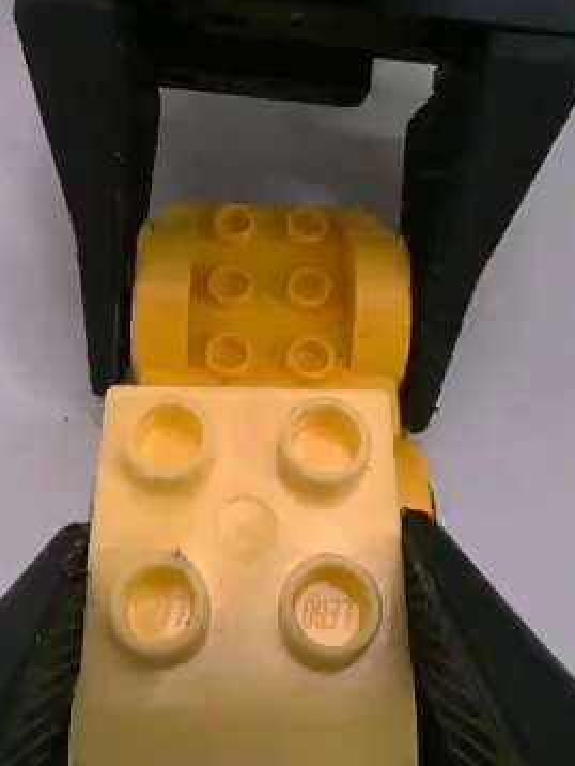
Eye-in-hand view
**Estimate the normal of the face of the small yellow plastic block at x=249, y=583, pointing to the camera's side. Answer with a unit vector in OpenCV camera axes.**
(0.03, -0.34, -0.94)

